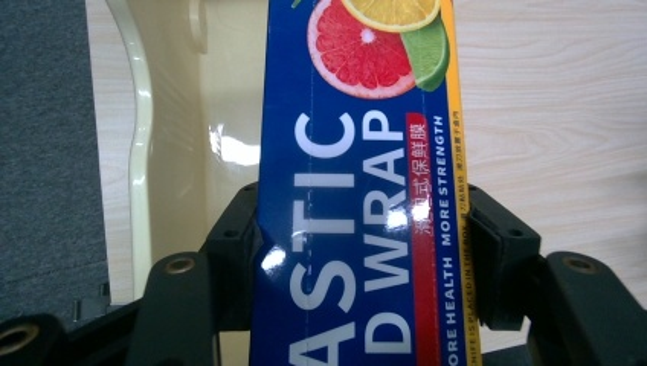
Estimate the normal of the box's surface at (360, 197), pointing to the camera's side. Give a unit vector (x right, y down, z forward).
[0.04, -0.22, -0.98]

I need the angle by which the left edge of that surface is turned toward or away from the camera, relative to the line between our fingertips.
2 degrees toward the camera

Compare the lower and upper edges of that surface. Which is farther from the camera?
the upper edge

